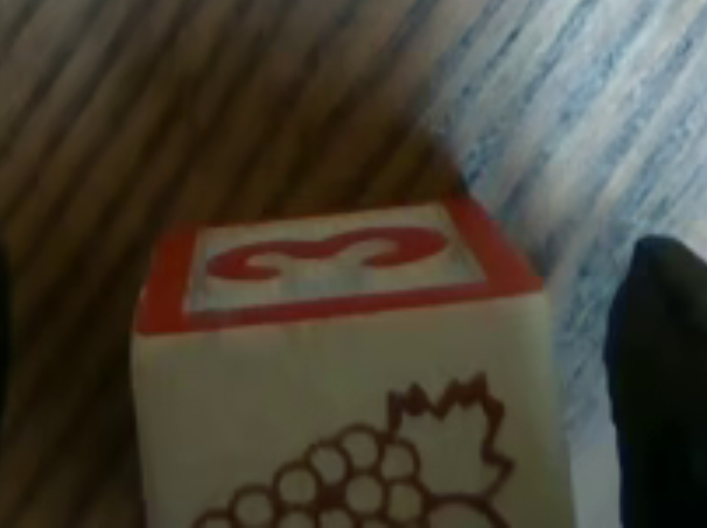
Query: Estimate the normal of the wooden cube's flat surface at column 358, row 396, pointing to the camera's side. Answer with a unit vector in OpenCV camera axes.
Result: x=0.08, y=0.28, z=-0.96
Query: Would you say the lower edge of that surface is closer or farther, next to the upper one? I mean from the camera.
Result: Farther
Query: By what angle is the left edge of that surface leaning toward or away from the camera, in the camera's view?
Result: 5 deg toward the camera
